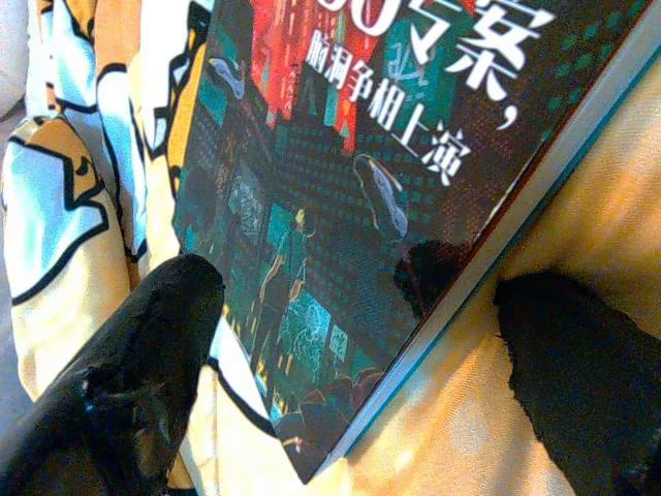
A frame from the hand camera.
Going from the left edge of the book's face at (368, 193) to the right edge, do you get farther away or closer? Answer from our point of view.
closer
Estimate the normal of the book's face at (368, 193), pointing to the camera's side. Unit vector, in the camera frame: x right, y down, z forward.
[-0.83, 0.13, -0.54]
